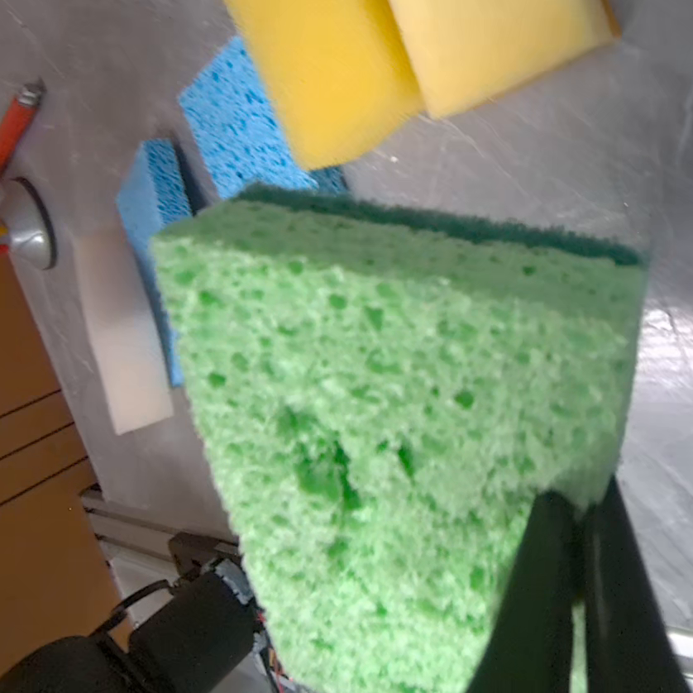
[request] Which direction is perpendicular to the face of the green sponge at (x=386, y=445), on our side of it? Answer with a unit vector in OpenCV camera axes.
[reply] (-0.50, 0.57, -0.65)
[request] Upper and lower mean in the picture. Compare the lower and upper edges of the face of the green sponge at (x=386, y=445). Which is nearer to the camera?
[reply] Upper
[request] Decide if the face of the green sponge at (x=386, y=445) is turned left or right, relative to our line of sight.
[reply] Left
